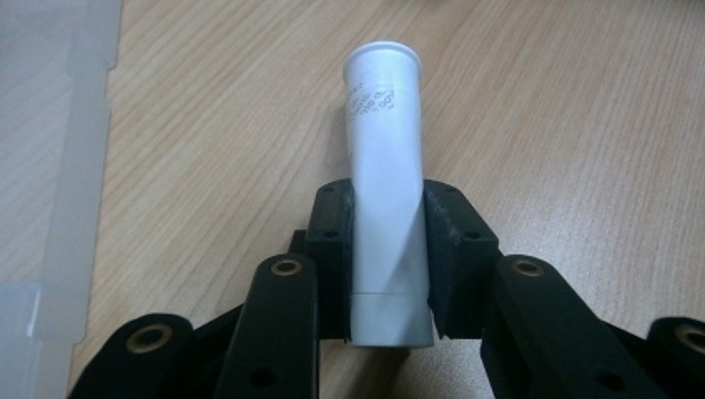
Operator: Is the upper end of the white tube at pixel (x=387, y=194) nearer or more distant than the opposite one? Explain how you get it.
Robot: Ends: upper (x=382, y=41); lower (x=391, y=346)
Axis, lower to upper (right, down, forward): (0.00, -0.97, 0.26)
Result: more distant
